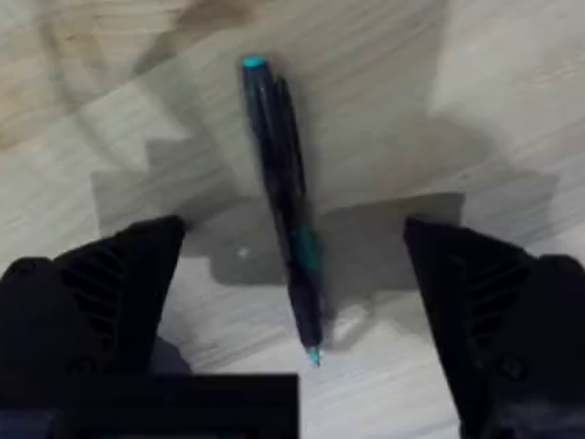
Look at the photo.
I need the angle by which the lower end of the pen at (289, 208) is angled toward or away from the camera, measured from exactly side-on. away from the camera by 30°
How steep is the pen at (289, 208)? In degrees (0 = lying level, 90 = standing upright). 0°
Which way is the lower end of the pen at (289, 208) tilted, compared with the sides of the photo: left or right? right
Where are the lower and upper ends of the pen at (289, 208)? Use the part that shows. (319, 365) and (260, 54)
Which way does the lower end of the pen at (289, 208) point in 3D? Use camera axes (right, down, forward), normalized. (0.16, 0.86, 0.48)
